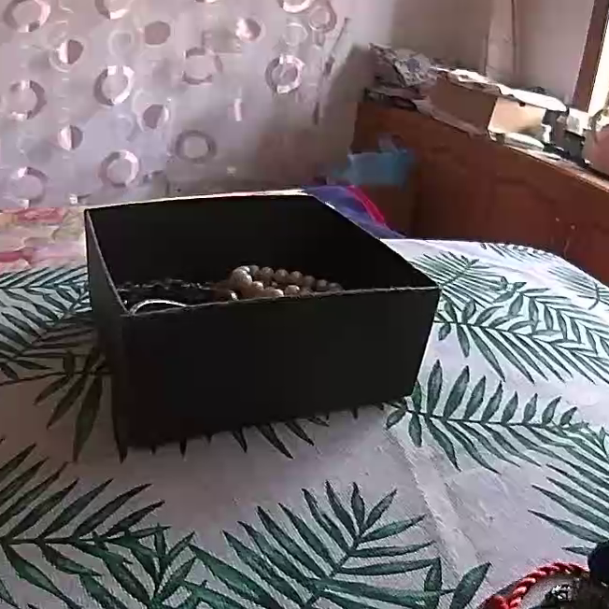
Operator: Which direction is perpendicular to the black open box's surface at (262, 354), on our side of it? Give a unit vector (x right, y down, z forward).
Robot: [0.41, 0.46, -0.79]
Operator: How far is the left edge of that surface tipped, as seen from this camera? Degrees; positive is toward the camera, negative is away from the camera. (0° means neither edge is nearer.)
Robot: 25
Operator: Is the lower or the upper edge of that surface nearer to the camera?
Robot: the upper edge
